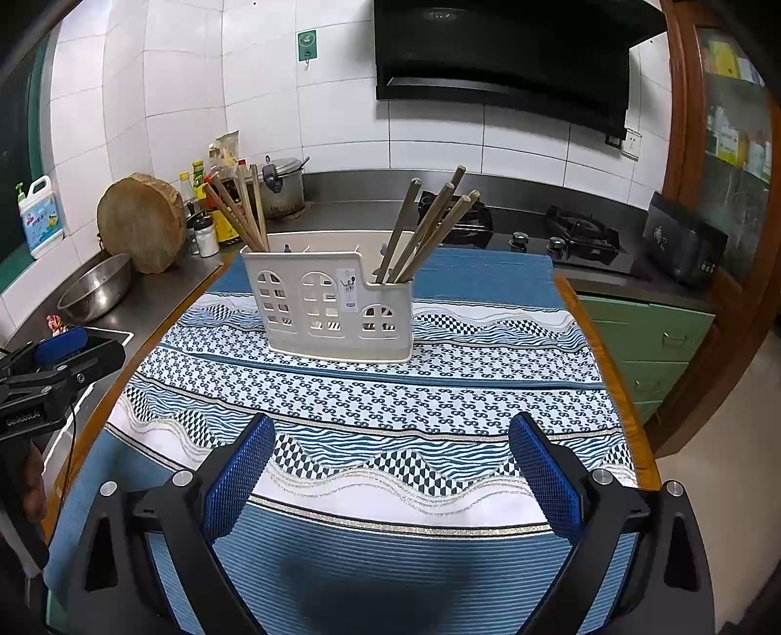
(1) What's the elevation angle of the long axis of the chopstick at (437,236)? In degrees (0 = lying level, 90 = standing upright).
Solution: 56°
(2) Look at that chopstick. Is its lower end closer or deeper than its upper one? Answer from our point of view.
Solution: deeper
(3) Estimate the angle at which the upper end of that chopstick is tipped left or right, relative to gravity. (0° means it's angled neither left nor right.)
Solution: right by 29°
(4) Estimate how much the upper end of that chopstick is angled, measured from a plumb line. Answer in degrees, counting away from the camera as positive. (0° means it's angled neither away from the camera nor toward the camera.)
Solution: -21
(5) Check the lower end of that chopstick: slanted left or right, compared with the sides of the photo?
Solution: left
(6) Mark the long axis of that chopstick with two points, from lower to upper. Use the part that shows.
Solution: (399,283) and (476,190)
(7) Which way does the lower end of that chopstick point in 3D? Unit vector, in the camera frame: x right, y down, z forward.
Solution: x=-0.39, y=0.43, z=0.82
